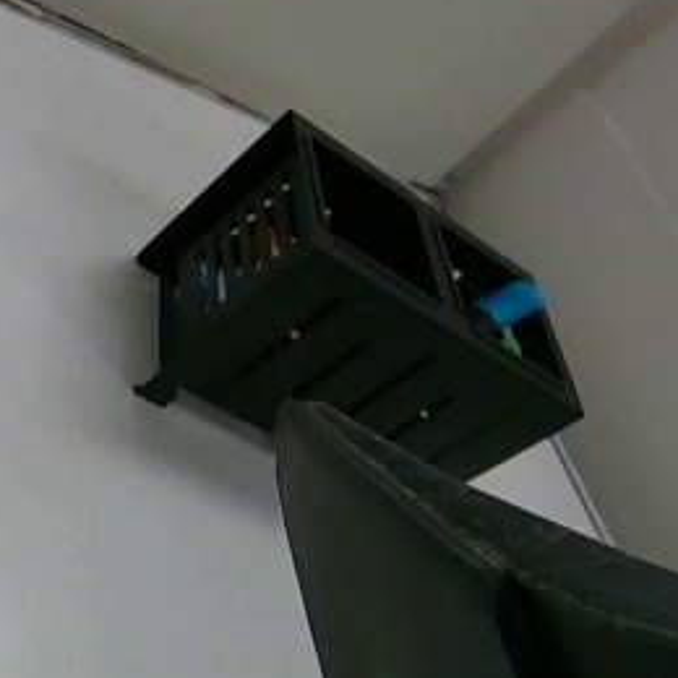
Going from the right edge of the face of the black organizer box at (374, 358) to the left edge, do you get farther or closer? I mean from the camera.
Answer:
closer
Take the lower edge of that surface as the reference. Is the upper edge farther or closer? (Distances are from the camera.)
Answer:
closer
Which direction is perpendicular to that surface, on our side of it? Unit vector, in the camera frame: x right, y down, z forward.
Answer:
[0.09, 0.73, -0.68]
